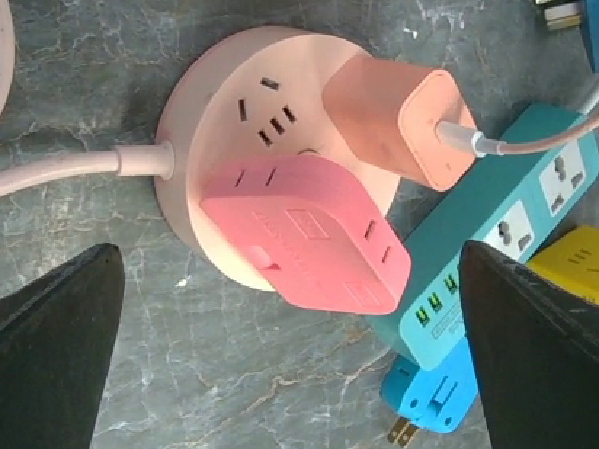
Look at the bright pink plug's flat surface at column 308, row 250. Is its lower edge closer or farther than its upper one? farther
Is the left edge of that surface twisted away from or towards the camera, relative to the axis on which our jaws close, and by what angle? 24 deg away
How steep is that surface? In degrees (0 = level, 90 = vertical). 65 deg
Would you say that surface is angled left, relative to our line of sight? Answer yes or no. yes
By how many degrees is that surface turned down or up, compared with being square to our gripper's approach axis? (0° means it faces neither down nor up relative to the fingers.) 0 deg
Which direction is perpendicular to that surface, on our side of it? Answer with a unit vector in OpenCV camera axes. (-0.40, 0.75, -0.53)
